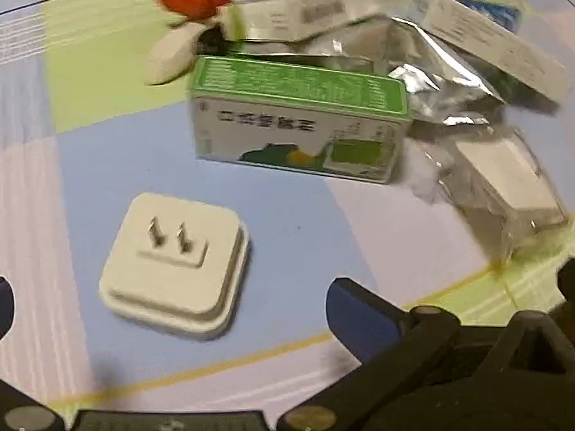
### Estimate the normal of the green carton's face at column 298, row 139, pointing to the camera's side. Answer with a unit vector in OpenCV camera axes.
[-0.12, 0.83, -0.54]

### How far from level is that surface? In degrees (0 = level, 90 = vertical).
88°

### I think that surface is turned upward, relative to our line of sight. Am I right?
no

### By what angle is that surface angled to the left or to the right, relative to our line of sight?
8° to the left

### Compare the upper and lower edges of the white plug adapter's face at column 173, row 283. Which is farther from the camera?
the upper edge

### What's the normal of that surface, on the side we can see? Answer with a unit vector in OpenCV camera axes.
[0.10, -0.50, -0.86]

